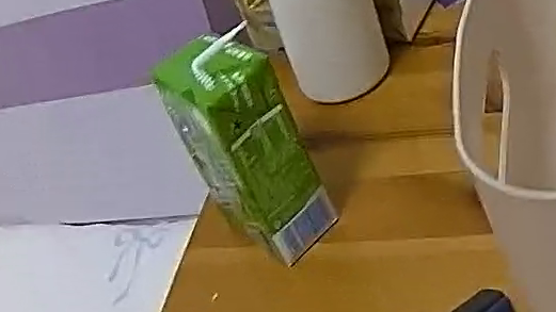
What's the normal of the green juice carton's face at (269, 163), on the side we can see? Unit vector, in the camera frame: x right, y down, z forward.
[0.57, 0.29, -0.77]
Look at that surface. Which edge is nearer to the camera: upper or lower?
upper
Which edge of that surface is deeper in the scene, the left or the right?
right
